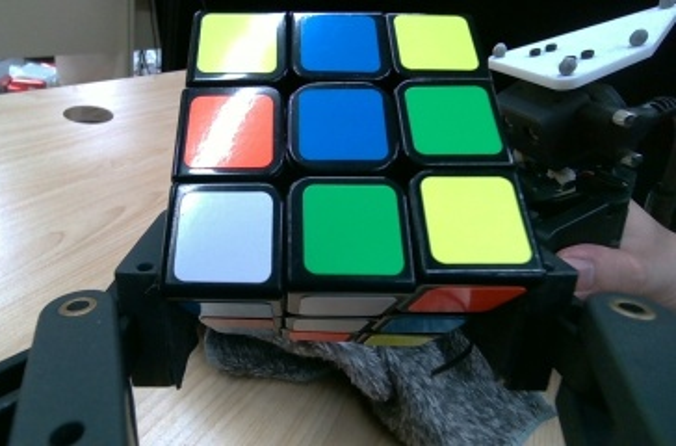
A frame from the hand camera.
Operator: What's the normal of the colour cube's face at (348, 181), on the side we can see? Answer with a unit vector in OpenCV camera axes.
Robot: (0.11, -0.35, -0.93)
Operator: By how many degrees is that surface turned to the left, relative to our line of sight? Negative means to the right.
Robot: -8
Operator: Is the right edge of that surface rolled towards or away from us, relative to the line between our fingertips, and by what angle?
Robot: towards us by 1°
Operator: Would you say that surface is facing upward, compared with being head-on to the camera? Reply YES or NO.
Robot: YES
